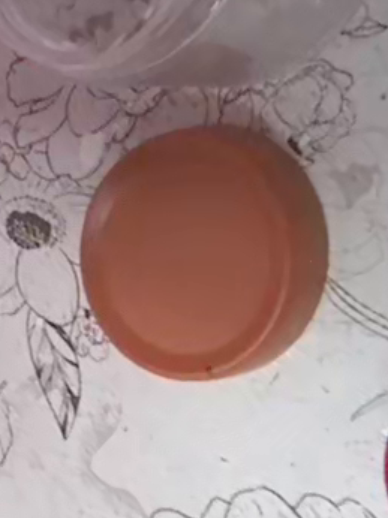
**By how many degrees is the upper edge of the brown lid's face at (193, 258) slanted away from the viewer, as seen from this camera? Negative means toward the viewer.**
-6

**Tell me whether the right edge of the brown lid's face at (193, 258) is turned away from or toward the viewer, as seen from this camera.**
toward the viewer

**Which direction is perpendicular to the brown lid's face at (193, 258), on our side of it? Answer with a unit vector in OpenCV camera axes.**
(-0.46, 0.09, -0.88)

